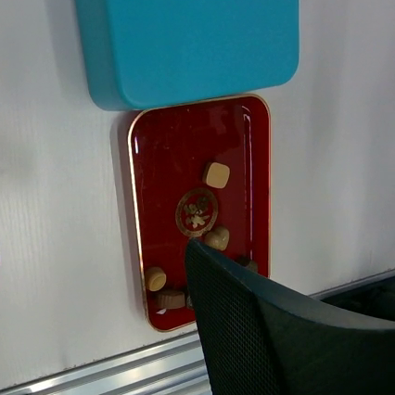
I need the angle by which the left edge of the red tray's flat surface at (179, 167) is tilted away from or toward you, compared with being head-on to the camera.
toward me by 32°
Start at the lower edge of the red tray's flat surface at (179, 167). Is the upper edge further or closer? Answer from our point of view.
closer
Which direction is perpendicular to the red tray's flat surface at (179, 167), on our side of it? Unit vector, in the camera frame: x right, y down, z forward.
(0.57, 0.19, -0.80)
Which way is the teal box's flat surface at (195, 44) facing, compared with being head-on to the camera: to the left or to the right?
to the right
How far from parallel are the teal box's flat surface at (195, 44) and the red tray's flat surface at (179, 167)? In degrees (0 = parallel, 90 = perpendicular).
1°
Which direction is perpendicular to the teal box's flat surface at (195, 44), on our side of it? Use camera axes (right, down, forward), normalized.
(0.57, 0.21, -0.79)
